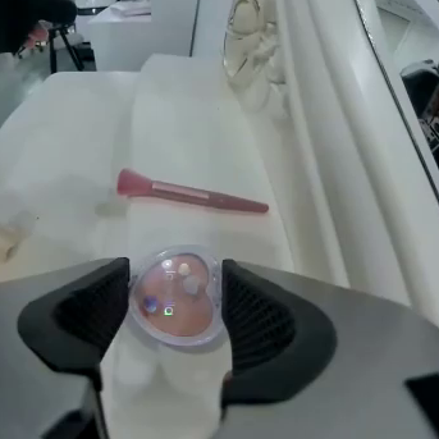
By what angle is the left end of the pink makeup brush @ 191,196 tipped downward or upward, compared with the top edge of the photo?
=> 10 degrees upward
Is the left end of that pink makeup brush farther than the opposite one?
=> nope
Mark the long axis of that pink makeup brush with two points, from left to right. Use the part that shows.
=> 117,181 and 268,209
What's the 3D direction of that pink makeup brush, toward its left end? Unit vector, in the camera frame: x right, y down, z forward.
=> x=-0.95, y=-0.15, z=-0.29
